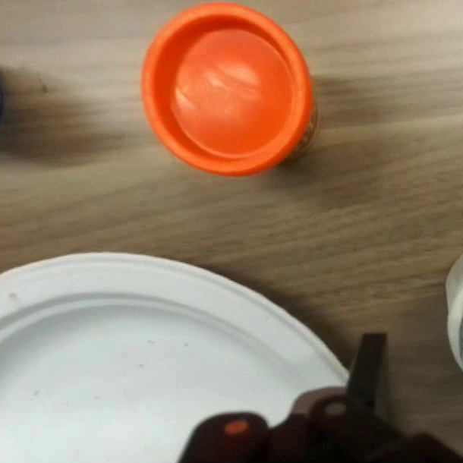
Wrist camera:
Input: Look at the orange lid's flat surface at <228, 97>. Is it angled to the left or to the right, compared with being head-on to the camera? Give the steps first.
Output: Normal (right, down, forward): [-0.37, 0.04, -0.93]
Result: left
